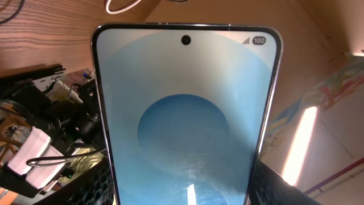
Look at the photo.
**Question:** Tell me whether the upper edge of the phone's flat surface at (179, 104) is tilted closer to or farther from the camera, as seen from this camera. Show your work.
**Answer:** Normal (right, down, forward): x=0.00, y=0.33, z=-0.94
Result: closer

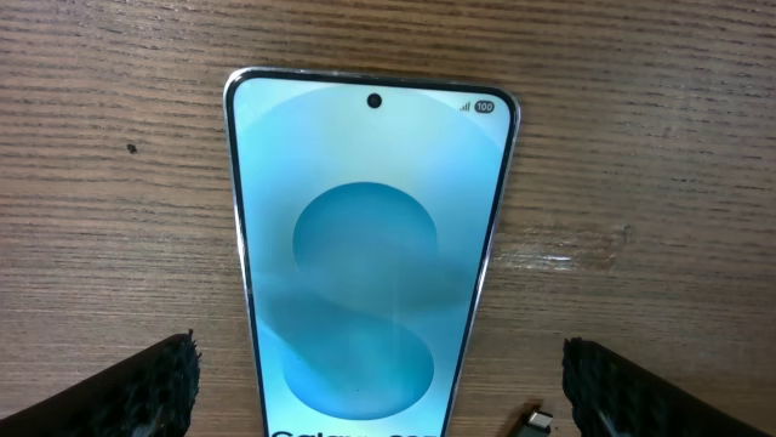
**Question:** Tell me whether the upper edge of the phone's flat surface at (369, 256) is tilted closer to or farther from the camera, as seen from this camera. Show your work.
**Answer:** Normal (right, down, forward): x=0.02, y=0.46, z=-0.89
Result: closer

